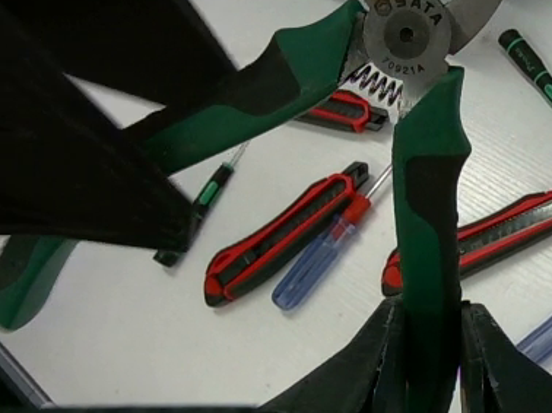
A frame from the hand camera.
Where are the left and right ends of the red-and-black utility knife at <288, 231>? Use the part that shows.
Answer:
<204, 299> and <368, 166>
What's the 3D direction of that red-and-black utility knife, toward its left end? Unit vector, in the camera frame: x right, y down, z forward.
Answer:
[-0.76, 0.63, 0.15]
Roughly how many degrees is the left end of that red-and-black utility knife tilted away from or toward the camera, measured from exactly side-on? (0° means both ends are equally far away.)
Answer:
Away by 10 degrees
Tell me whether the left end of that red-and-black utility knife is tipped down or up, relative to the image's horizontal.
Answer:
Down
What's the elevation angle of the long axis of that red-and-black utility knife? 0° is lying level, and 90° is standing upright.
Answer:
1 degree
